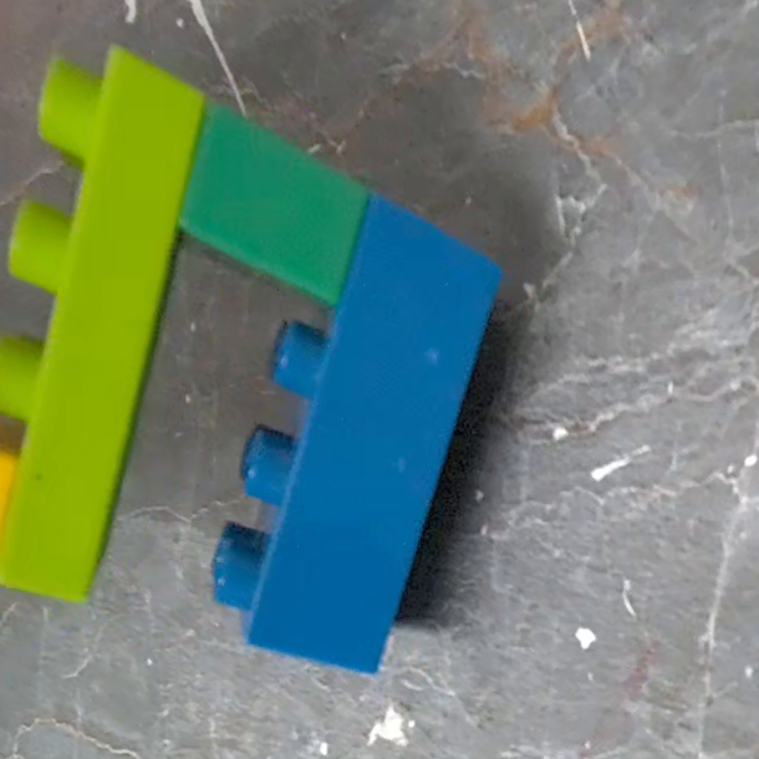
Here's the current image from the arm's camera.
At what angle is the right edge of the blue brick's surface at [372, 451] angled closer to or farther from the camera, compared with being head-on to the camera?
farther by 7°
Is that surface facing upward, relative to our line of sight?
no
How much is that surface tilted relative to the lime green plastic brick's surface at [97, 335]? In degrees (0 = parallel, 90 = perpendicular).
4°
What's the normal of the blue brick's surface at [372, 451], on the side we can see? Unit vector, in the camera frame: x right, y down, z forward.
[0.13, 0.08, -0.99]
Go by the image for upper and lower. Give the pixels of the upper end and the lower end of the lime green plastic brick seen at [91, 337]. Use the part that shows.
[142, 60] and [43, 594]
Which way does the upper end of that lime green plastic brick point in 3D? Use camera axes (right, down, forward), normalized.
[0.30, -0.95, 0.00]
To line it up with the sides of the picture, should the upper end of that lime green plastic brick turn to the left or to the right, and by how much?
turn it left by 10°
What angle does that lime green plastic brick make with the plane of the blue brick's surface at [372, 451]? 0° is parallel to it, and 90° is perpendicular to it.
2°
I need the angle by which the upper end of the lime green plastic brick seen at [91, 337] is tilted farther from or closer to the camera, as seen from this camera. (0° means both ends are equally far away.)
closer by 3°
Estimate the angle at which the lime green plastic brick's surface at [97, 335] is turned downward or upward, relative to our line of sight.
down by 1°
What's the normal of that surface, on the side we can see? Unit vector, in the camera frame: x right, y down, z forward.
[0.08, 0.04, -1.00]
